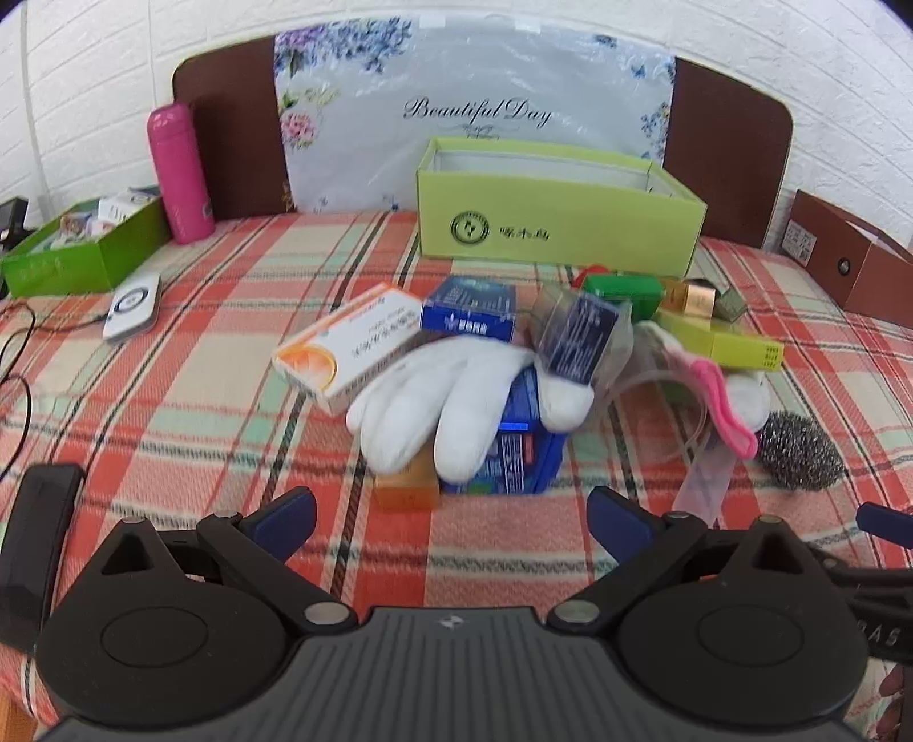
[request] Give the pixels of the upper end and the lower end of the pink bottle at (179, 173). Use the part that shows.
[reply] (165, 105) and (197, 240)
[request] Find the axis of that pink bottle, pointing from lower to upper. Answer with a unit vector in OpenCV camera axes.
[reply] x=0.02, y=-0.73, z=-0.69
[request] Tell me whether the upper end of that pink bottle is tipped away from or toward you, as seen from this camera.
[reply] toward
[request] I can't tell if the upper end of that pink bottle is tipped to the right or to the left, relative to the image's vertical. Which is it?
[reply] left
